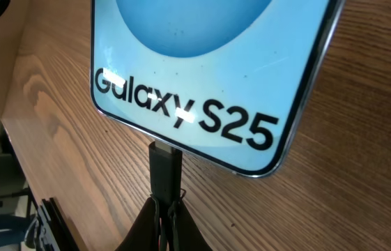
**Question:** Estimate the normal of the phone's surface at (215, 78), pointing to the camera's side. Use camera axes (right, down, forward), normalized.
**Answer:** [-0.48, 0.19, -0.85]

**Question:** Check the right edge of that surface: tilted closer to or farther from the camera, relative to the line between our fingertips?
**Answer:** Closer to the camera.

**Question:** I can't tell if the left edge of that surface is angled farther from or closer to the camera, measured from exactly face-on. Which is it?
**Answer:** Farther from the camera.

